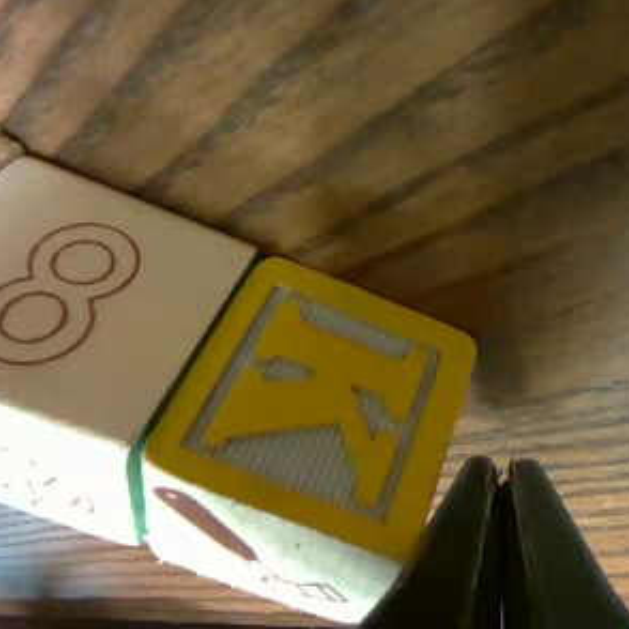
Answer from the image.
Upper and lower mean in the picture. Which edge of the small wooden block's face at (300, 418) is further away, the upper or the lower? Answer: Upper
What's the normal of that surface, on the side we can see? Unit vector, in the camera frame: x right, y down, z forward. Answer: (0.10, -0.47, -0.88)
